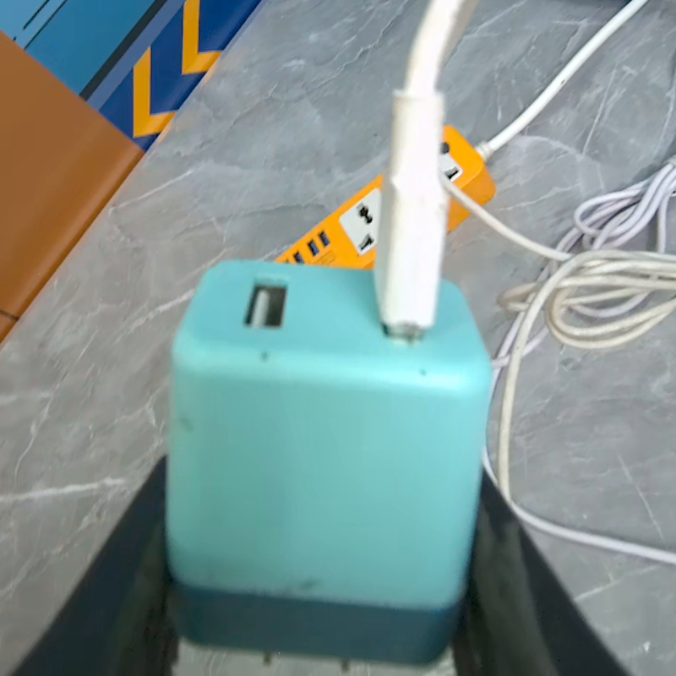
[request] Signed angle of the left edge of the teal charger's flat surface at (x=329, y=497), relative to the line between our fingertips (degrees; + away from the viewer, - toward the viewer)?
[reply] 1
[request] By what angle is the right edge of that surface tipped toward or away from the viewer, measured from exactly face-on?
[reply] 0 degrees
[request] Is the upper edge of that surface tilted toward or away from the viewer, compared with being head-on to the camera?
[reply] toward
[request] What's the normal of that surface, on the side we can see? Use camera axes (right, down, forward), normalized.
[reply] [0.02, 0.45, -0.89]
